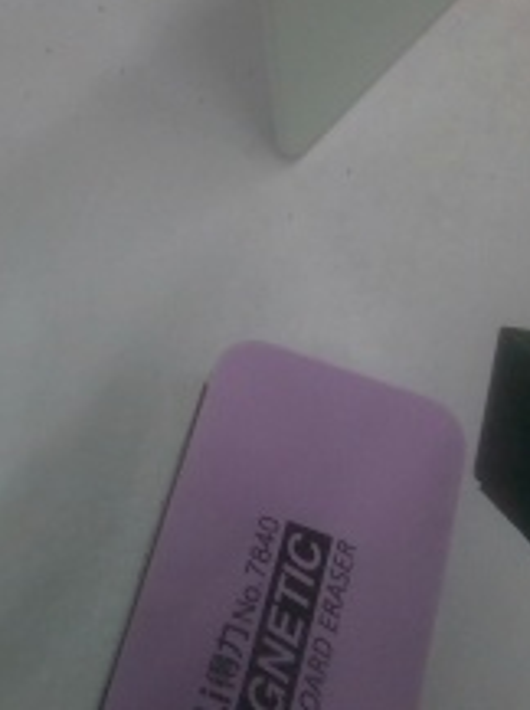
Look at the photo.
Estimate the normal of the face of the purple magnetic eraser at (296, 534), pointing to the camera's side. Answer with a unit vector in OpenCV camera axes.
[0.22, -0.29, -0.93]
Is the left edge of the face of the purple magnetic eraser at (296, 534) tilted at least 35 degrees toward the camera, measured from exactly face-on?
No
